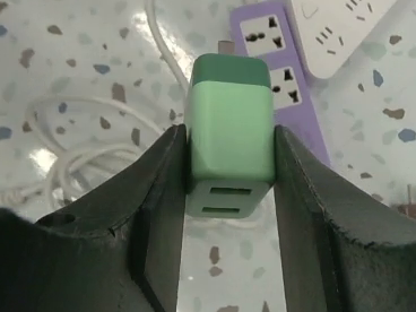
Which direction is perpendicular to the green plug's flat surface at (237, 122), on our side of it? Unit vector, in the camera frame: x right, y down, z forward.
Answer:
[0.12, -0.39, -0.91]
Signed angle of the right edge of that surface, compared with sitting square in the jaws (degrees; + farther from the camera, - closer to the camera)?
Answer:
10
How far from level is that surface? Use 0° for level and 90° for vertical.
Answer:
20 degrees
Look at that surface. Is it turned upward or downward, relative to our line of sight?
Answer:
Up
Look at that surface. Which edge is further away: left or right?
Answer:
Right
